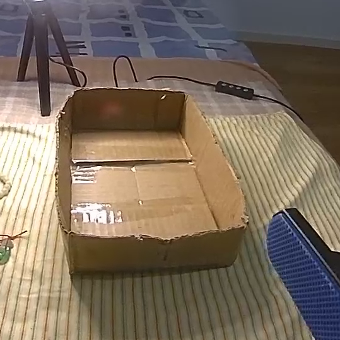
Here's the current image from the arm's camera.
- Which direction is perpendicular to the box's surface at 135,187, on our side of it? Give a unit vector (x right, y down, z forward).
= (0.12, -0.78, -0.62)
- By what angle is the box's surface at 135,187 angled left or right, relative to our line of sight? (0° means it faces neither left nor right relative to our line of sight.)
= Right by 7 deg.
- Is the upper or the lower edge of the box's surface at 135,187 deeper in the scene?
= Upper.
